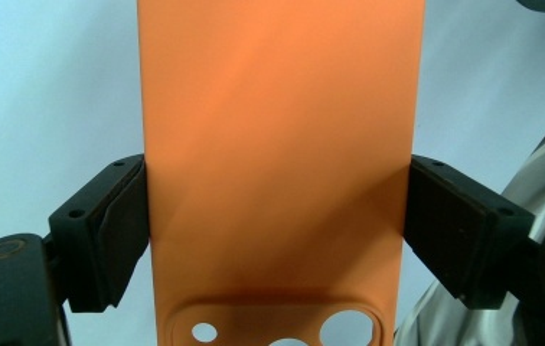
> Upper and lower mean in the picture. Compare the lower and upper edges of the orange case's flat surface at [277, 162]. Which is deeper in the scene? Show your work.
Normal (right, down, forward): x=0.07, y=0.18, z=-0.98
Result: lower
